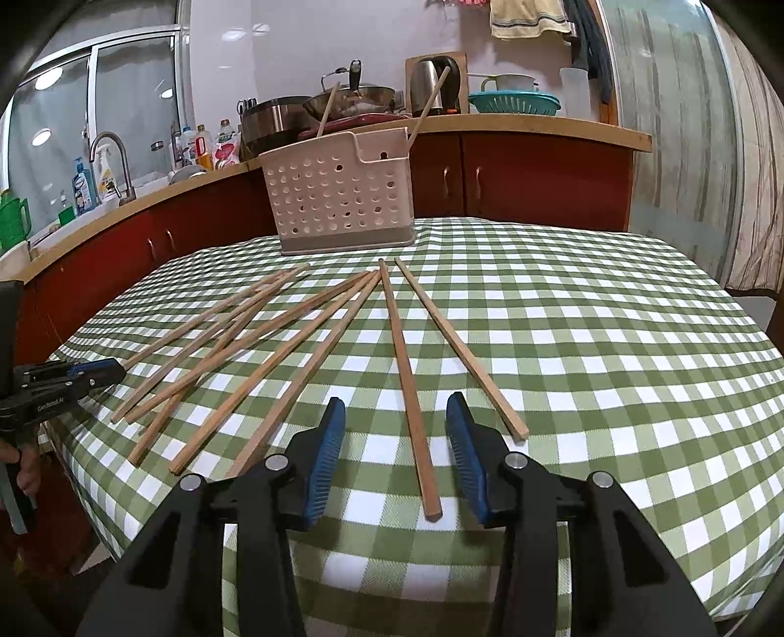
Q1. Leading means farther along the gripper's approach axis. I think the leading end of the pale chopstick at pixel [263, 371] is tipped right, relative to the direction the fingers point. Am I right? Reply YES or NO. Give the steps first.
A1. Ends: right [367, 278]; left [169, 470]
Axis, left to right (right, down, forward): [0.42, -0.51, 0.75]
Fingers: [0.01, -0.22, 0.98]
Result: YES

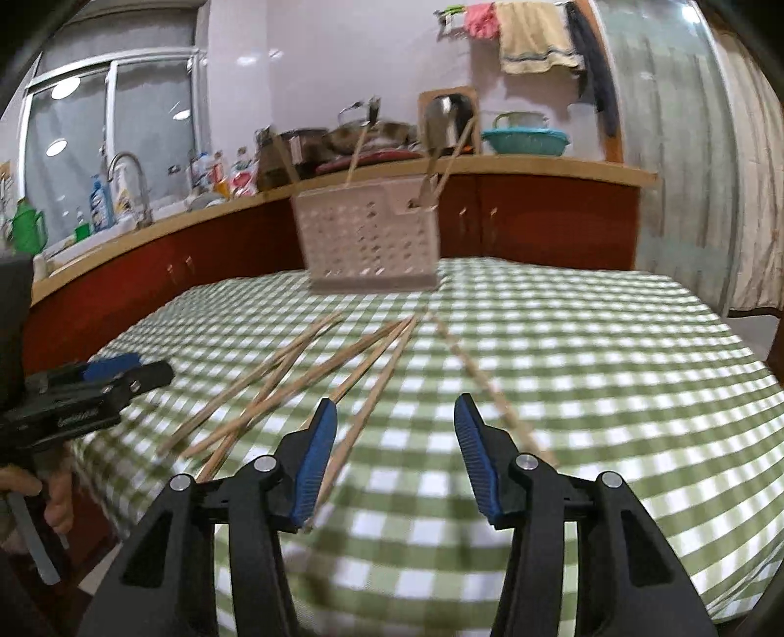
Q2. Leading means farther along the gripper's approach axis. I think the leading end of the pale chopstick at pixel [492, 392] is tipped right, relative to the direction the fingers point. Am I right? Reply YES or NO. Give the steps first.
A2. Ends: upper [428, 314]; lower [552, 470]
Axis, lower to upper (right, down, forward): [-0.20, -0.37, 0.91]
Fingers: [0.01, -0.22, 0.98]
Result: NO

